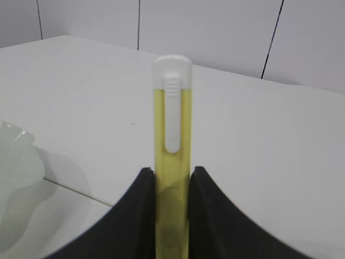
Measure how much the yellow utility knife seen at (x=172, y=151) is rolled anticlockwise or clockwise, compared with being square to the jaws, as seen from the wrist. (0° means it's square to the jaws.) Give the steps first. Ends: upper (x=173, y=55); lower (x=171, y=258)
Axis, lower to upper (right, down, forward): [0.01, -0.97, -0.25]
Fingers: [-0.02, -0.45, 0.89]
Result: clockwise by 1 deg
